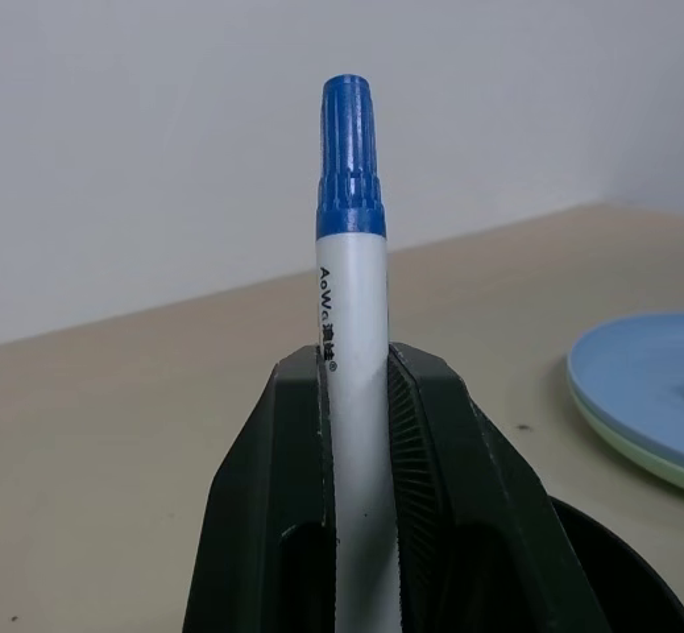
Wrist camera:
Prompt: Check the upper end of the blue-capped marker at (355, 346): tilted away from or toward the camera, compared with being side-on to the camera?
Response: Away.

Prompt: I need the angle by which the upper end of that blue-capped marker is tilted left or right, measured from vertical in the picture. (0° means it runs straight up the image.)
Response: 3° left.

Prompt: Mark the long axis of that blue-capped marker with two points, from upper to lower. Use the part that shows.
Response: (342, 75) and (367, 632)

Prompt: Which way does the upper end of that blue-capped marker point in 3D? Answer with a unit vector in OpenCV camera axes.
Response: [-0.04, -0.96, 0.26]

